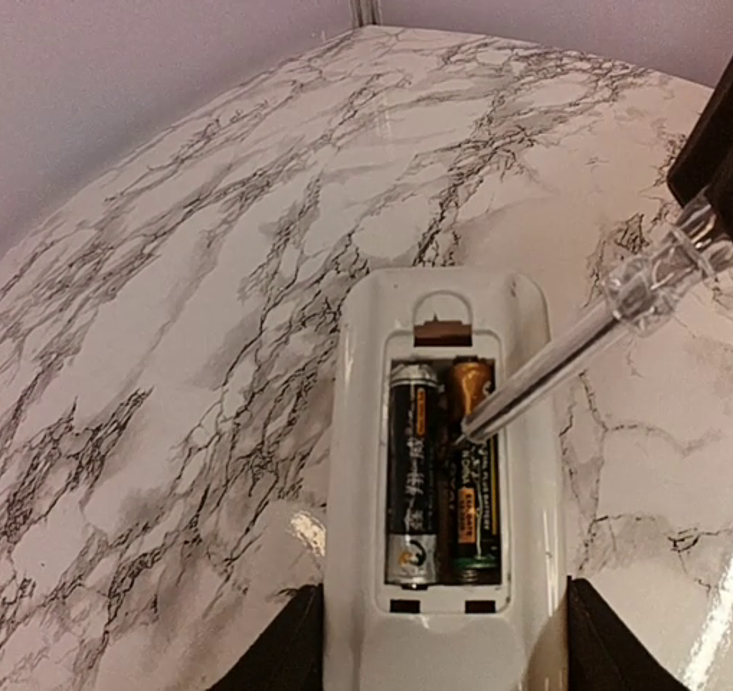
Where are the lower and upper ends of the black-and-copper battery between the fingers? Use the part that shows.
409,588 and 414,363
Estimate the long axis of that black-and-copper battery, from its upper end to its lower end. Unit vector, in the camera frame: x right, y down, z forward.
(-0.07, 0.90, -0.43)
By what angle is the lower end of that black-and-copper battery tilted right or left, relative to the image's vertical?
1° left
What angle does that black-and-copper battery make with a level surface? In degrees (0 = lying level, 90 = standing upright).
12°
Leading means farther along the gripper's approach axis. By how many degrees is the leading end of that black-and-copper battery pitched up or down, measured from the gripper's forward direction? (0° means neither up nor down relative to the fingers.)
42° up
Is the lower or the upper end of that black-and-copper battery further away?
Upper
